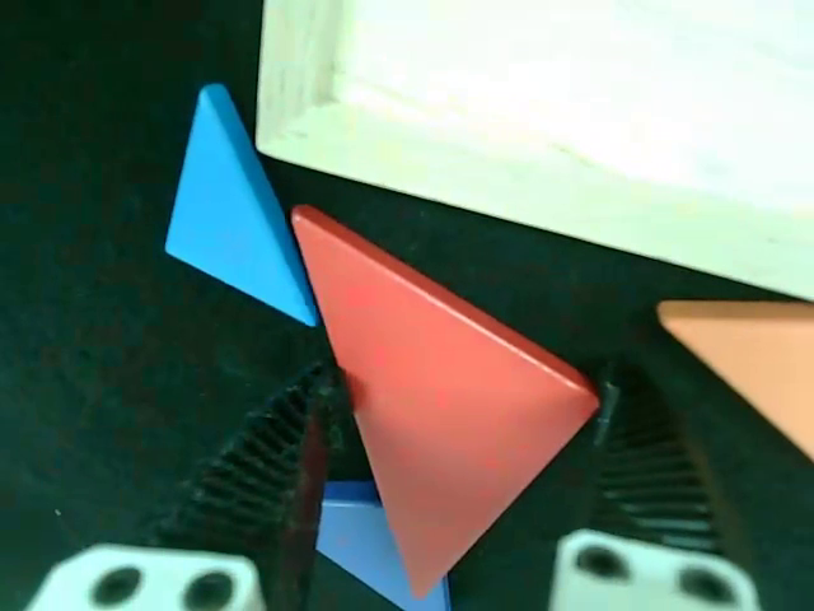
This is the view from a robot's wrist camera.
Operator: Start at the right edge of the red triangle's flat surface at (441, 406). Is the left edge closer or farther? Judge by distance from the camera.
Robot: Farther.
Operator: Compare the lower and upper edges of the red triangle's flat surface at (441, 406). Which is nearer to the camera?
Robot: Upper.
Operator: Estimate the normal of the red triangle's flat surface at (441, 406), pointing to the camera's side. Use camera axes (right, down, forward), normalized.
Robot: x=-0.32, y=0.47, z=-0.82
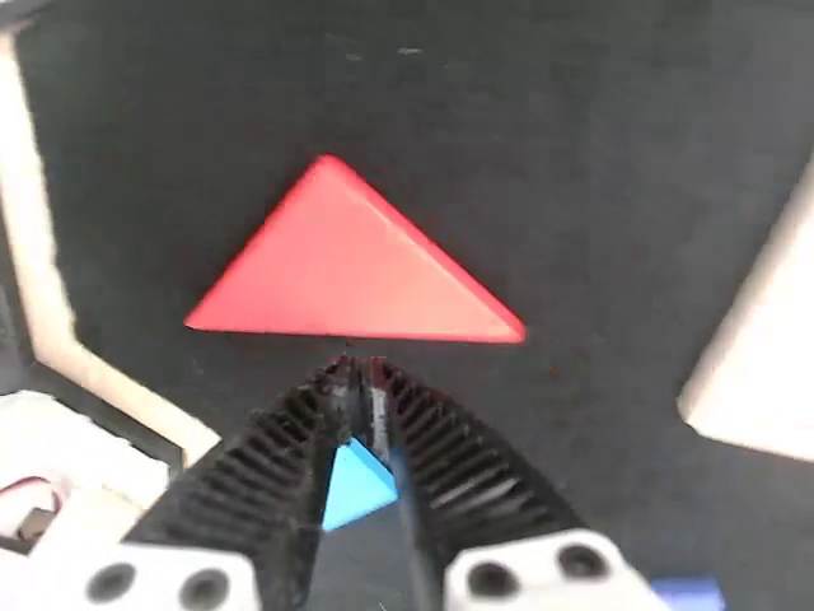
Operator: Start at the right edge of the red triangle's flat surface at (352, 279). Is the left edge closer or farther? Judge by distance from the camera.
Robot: Farther.
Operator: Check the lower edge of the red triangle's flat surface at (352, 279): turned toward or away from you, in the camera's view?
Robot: Away.
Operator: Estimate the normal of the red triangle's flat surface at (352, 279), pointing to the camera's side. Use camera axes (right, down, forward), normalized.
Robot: x=-0.15, y=0.55, z=-0.82
